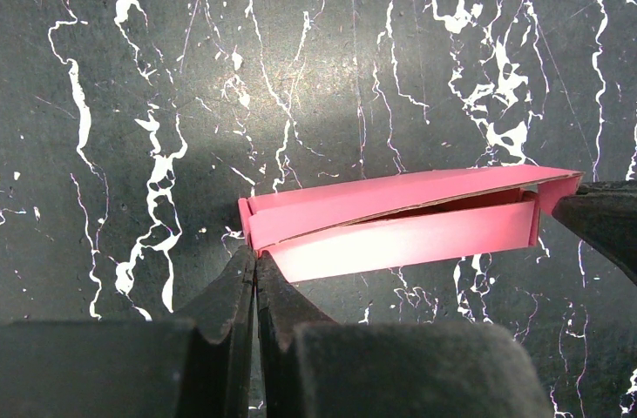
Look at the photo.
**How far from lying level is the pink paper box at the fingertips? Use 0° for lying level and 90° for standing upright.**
2 degrees

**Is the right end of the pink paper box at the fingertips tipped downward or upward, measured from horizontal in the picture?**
Up

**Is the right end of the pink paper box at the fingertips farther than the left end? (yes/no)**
Yes

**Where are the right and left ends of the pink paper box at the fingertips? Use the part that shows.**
(586, 196) and (243, 245)

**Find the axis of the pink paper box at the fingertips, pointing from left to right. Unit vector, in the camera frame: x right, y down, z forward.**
(0.96, -0.13, 0.25)

